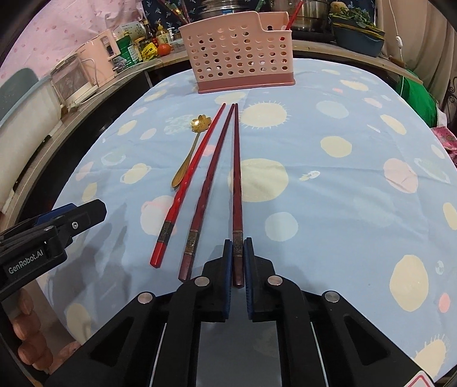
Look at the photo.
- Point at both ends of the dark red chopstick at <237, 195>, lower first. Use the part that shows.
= <238, 287> and <236, 103>
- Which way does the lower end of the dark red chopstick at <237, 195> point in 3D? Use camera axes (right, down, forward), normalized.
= [-0.02, 0.79, -0.61]
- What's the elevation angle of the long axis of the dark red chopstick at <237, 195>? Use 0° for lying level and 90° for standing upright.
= 1 degree.
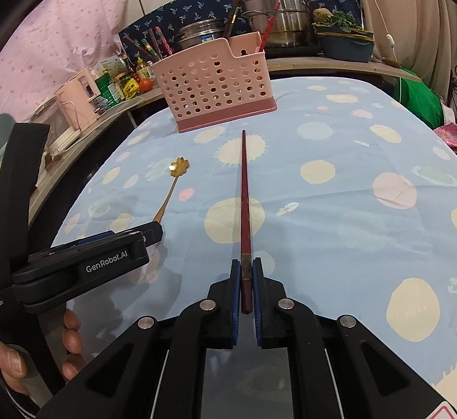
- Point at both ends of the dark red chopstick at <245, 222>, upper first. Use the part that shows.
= <243, 130> and <247, 314>
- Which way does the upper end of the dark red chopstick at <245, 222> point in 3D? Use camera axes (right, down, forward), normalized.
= [0.05, -0.69, 0.72]
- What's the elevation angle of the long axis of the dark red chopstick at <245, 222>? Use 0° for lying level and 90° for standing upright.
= 5 degrees.
